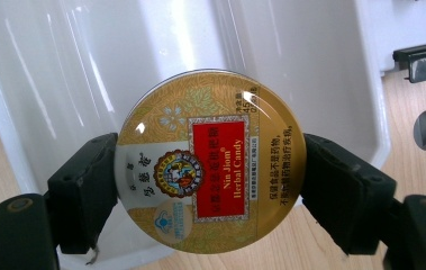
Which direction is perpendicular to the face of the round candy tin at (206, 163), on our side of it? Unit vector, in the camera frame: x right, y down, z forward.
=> x=0.13, y=0.19, z=-0.97
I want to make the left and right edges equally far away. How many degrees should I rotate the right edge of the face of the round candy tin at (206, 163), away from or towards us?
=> turn it towards us by 6 degrees
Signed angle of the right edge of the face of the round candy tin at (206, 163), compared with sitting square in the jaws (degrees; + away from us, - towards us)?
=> 1
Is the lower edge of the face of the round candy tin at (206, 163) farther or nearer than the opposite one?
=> farther
